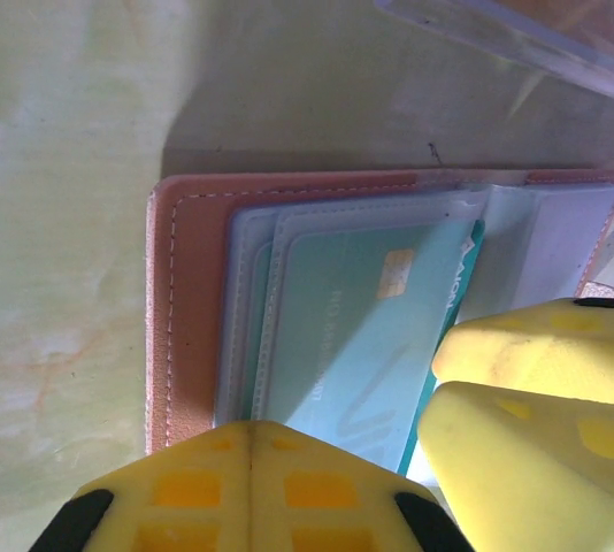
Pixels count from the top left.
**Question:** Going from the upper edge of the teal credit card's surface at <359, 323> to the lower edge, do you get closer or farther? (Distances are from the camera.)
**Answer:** farther

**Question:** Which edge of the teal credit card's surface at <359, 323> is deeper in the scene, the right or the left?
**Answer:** right

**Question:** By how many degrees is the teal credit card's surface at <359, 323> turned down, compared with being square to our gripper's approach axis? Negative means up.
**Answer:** -3

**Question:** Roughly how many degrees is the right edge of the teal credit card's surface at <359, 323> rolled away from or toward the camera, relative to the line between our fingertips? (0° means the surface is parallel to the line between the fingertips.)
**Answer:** 29° away

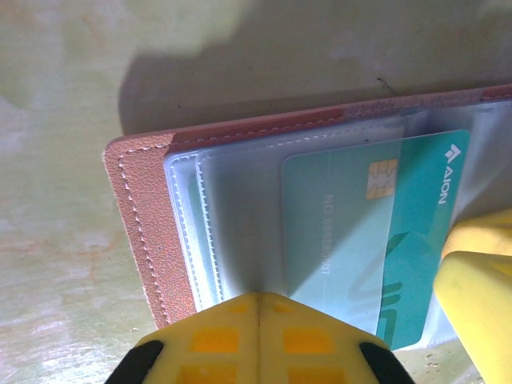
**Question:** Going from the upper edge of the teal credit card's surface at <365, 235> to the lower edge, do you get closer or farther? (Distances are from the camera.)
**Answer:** farther

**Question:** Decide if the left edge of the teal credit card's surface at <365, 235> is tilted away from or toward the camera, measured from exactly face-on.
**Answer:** toward

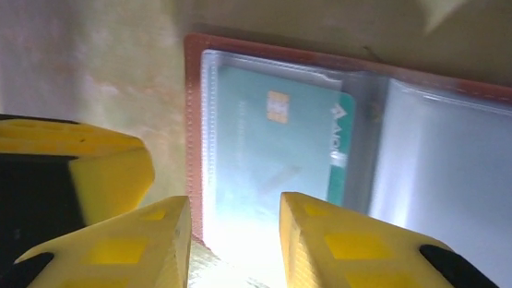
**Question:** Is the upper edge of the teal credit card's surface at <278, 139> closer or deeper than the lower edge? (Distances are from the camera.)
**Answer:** closer

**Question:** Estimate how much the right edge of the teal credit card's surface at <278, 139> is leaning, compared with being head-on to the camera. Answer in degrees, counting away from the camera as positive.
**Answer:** -34

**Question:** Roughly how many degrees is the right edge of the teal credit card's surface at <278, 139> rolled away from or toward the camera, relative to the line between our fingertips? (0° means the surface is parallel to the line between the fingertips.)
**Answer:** 39° toward

